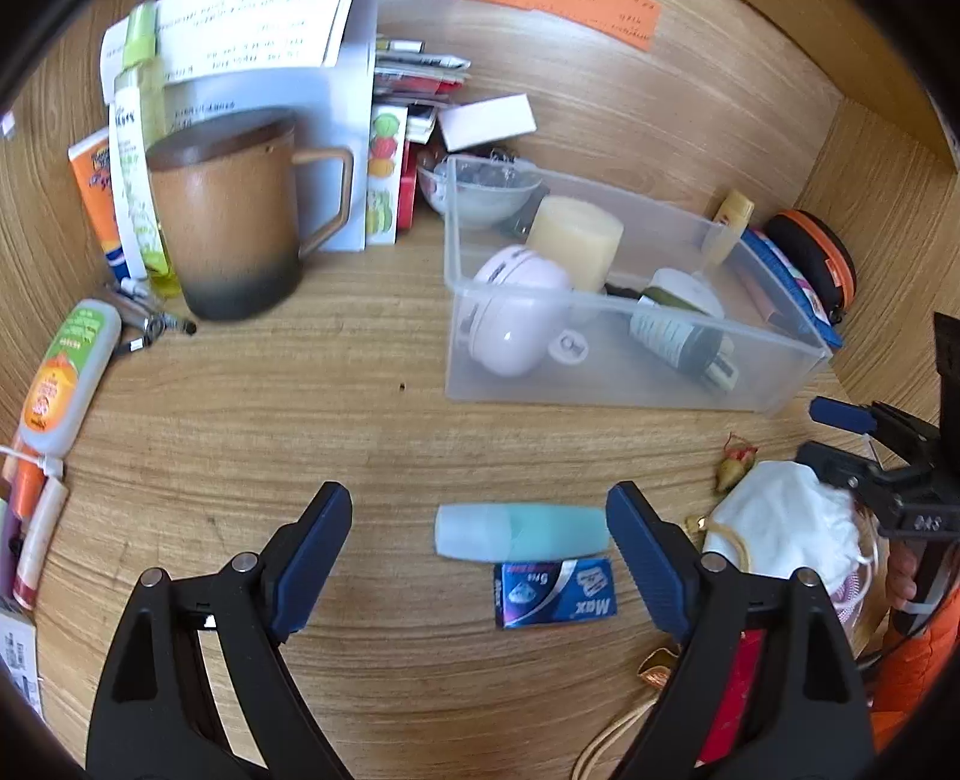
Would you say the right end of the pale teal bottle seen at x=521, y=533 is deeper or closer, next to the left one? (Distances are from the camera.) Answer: Deeper.
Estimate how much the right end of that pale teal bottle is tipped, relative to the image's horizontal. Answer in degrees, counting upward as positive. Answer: 0
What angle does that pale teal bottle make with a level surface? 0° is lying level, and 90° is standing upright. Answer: 1°.
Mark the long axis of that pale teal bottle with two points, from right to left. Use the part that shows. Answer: x=608, y=531 and x=435, y=530
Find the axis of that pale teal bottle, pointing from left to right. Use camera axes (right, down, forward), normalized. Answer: x=0.98, y=0.10, z=0.16
